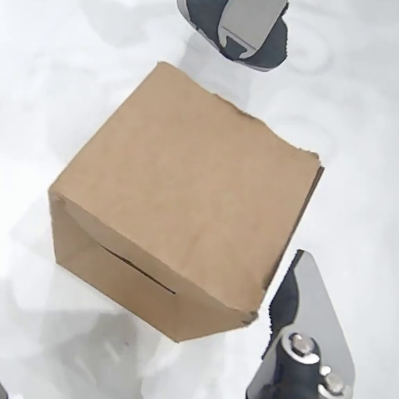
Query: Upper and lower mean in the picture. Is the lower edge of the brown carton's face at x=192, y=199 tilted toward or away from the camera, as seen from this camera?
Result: toward
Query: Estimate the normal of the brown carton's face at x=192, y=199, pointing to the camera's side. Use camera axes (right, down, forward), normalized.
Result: x=0.36, y=-0.44, z=-0.82
